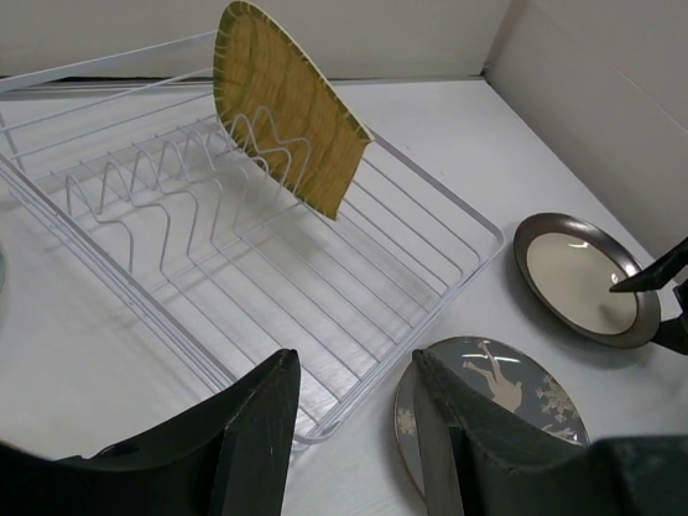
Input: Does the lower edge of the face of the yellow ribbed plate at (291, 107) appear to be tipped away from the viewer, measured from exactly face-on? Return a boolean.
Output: True
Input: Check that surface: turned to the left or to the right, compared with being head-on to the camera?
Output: Left
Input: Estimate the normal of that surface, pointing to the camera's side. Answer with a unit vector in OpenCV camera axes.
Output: x=-0.68, y=0.49, z=-0.55
